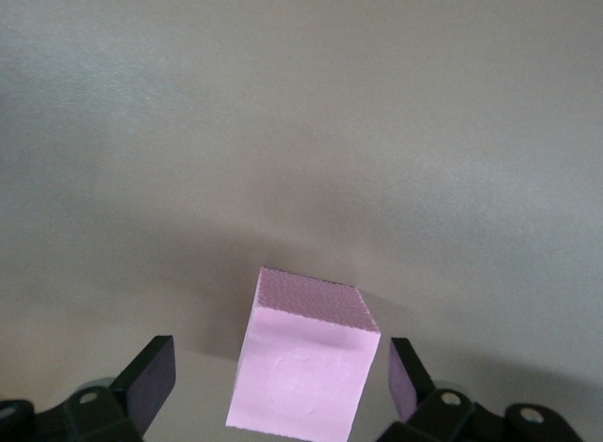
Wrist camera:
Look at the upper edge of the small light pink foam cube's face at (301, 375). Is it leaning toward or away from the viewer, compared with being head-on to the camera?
toward
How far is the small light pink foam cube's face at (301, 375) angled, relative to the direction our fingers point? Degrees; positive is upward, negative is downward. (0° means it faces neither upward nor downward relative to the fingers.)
-6
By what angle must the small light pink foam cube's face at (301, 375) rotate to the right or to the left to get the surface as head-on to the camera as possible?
turn it 2 degrees left
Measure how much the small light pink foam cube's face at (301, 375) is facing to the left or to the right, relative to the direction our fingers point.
2 degrees right
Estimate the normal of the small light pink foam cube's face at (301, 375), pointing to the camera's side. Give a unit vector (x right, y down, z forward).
[0.03, 0.18, -0.98]
